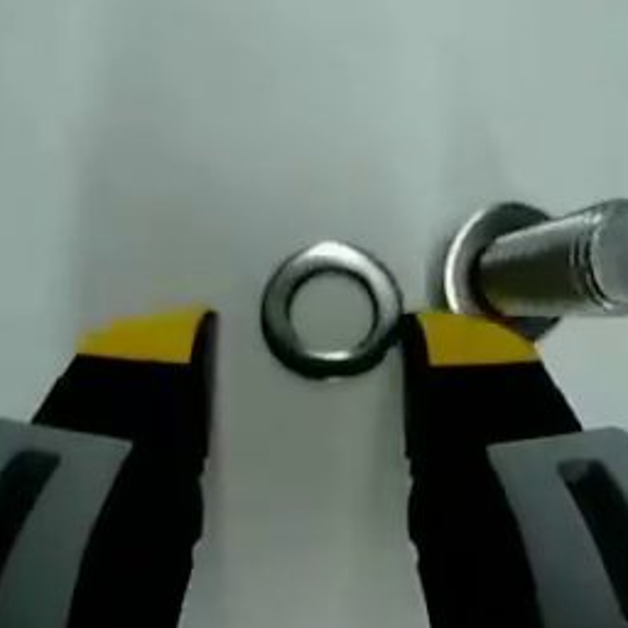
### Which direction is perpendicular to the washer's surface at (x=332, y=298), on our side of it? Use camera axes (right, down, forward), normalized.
x=0.02, y=0.08, z=-1.00

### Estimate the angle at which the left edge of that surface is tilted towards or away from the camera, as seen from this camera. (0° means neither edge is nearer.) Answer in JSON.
{"direction": "towards", "degrees": 3}

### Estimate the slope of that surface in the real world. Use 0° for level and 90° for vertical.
2 degrees.

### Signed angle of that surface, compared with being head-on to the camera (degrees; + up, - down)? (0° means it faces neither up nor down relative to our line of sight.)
-3

